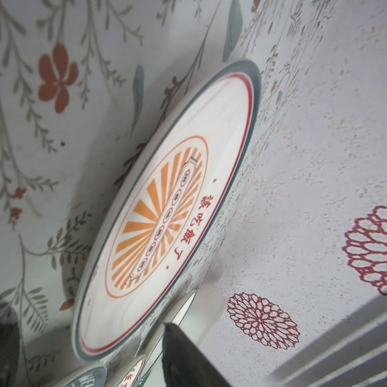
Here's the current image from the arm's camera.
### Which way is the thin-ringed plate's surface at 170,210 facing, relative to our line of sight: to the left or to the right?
Right

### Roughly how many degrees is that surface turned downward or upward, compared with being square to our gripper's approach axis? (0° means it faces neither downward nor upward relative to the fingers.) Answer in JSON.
{"direction": "down", "degrees": 12}

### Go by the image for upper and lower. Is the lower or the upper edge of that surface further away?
The lower edge

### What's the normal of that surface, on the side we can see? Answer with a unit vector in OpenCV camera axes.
(0.86, 0.43, -0.27)

